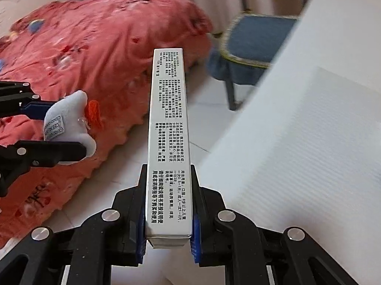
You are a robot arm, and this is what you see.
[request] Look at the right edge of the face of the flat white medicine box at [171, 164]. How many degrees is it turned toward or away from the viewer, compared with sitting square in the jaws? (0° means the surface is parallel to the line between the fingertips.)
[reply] 2 degrees toward the viewer.
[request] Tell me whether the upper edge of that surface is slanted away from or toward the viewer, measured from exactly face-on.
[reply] Away from the viewer.
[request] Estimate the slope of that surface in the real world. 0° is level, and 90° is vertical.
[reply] 17 degrees.
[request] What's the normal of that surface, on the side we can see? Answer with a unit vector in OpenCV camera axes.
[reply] x=0.06, y=-0.54, z=-0.84
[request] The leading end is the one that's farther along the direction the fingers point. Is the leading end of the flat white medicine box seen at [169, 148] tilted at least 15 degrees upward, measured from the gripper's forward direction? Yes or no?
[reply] Yes.
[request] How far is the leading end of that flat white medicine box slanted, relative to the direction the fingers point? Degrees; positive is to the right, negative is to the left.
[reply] 0
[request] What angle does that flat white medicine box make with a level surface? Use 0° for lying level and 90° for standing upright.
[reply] 2 degrees.
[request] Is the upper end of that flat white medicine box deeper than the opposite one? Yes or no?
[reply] Yes.
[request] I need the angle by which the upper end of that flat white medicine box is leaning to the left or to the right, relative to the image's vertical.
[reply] 1 degree to the left.
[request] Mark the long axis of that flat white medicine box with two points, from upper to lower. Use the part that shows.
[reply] [167, 47] and [170, 248]
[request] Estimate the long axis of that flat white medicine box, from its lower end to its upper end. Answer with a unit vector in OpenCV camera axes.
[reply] x=-0.07, y=-0.84, z=0.53
